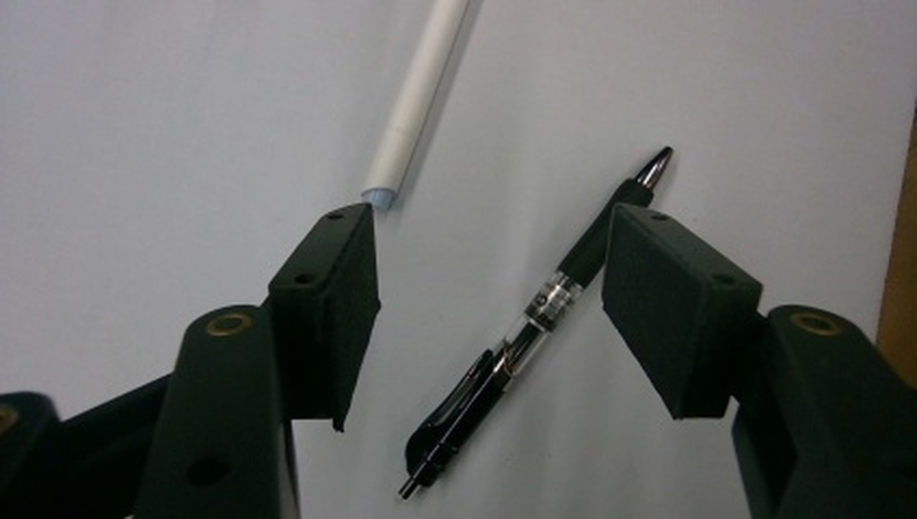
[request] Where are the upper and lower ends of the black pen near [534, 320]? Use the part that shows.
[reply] [669, 148] and [398, 493]
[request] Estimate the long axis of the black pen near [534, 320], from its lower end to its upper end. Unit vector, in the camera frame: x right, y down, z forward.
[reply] (0.60, -0.79, -0.10)
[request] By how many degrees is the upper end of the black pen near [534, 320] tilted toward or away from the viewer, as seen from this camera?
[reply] Toward by 7 deg.
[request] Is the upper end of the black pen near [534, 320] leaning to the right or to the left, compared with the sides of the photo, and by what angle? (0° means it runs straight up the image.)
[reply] Right by 38 deg.
